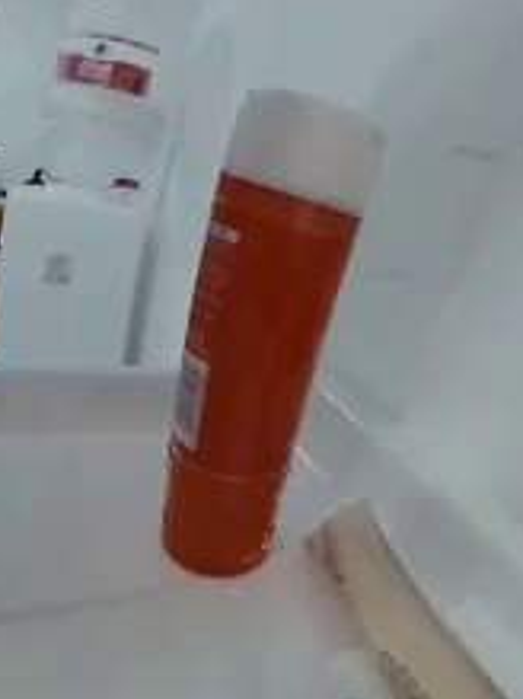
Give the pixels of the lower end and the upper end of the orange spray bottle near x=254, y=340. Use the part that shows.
x=209, y=576 and x=325, y=101
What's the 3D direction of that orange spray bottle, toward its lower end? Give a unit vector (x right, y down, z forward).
x=-0.22, y=0.91, z=0.35
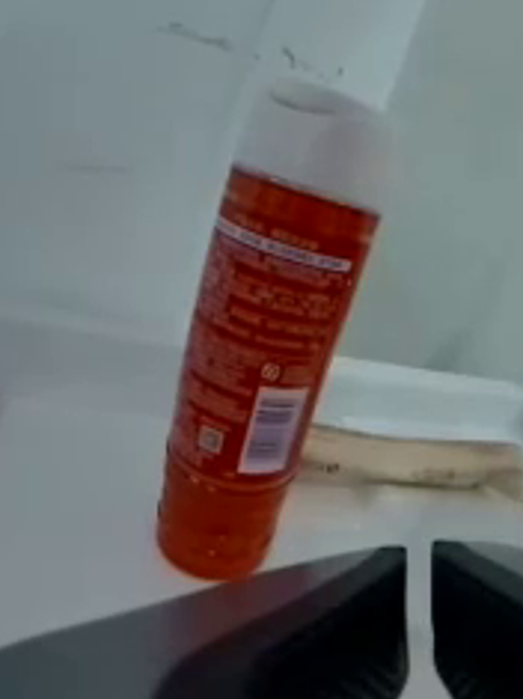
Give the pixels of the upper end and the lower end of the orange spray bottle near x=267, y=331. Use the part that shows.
x=342, y=95 and x=211, y=581
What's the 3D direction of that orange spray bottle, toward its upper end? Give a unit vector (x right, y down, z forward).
x=0.23, y=-0.89, z=-0.40
